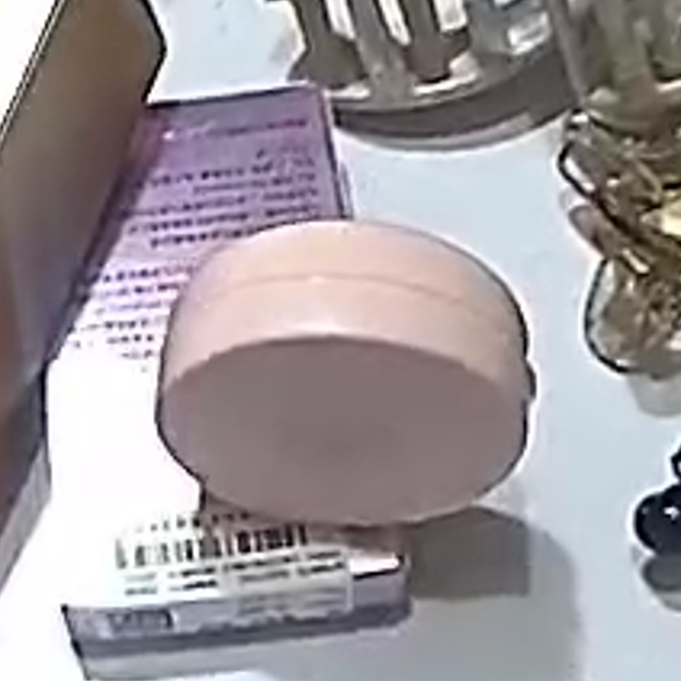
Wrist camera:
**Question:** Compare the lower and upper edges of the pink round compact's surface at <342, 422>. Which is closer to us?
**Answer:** the upper edge

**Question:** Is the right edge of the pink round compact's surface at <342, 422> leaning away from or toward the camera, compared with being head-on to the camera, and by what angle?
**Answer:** toward the camera by 4 degrees

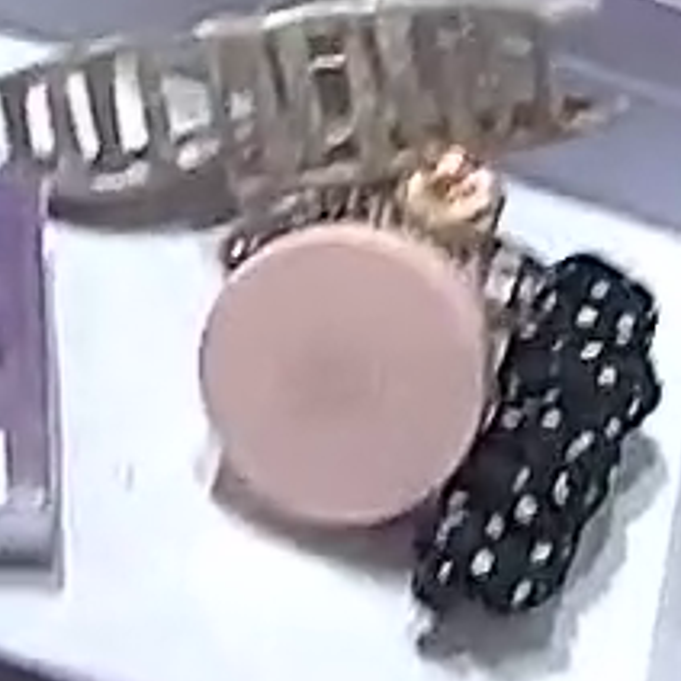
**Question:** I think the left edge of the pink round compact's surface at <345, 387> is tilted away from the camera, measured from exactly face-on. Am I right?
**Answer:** yes

